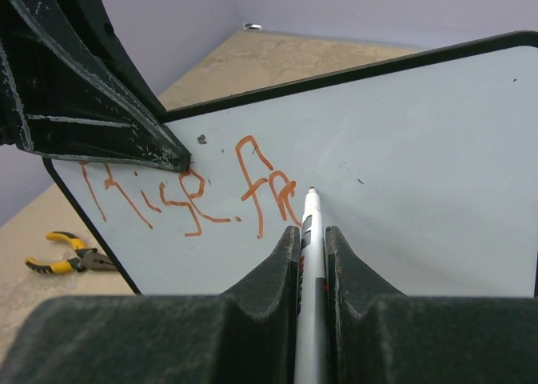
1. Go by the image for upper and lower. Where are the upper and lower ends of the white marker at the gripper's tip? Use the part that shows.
column 313, row 187 and column 311, row 383
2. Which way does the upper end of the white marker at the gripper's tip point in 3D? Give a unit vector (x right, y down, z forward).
[0.12, -0.35, 0.93]
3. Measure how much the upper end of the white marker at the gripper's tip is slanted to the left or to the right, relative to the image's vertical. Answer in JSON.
{"direction": "none", "degrees": 0}
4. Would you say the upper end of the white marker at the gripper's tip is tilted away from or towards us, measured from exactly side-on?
Away
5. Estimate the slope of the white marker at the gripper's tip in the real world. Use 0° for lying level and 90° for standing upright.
29 degrees
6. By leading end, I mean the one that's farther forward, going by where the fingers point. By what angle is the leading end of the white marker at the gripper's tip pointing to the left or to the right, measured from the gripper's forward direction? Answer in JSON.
{"direction": "none", "degrees": 0}
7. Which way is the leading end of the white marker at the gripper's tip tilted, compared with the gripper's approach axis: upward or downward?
Down
